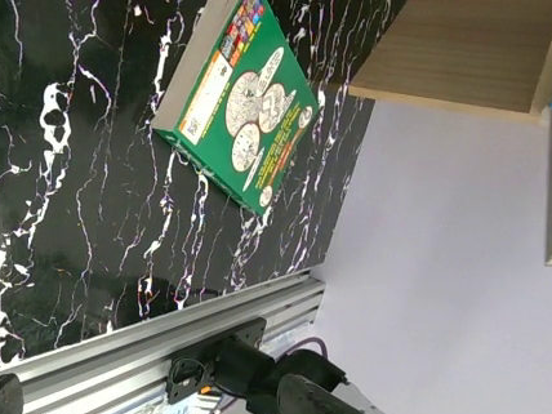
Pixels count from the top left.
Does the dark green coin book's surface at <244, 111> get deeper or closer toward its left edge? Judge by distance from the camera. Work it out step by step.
Normal (right, down, forward): x=0.84, y=0.32, z=-0.44
Result: Closer.
